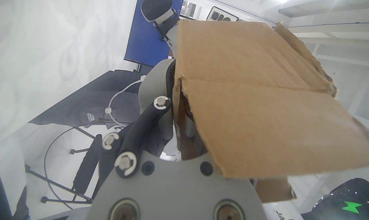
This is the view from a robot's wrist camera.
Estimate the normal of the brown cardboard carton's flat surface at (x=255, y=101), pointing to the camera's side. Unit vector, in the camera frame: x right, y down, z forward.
[0.09, -0.44, -0.89]
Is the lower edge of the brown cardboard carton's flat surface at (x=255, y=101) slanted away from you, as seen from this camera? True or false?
False
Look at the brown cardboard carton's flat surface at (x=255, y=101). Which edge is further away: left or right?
Right
